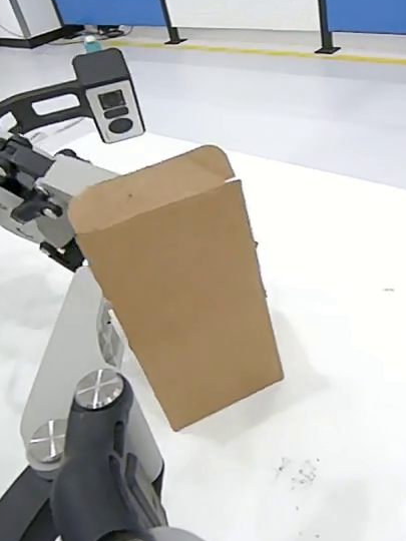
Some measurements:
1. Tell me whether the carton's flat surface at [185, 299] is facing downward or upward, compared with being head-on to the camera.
downward
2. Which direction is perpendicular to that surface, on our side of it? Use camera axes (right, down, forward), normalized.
(0.28, 0.57, -0.77)
